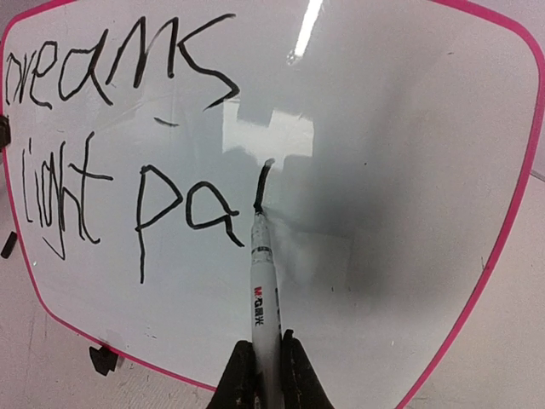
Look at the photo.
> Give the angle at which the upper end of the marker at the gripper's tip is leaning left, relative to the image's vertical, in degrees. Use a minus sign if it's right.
4
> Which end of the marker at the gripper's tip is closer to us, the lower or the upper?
Lower.
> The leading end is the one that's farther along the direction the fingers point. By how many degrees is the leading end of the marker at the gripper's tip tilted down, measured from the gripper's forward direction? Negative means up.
-14
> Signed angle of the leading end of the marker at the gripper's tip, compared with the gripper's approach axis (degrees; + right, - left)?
-3
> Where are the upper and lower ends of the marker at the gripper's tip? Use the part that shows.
[256, 159] and [272, 408]
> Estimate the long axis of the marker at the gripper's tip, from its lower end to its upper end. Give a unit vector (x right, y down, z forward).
(-0.07, -0.65, 0.76)
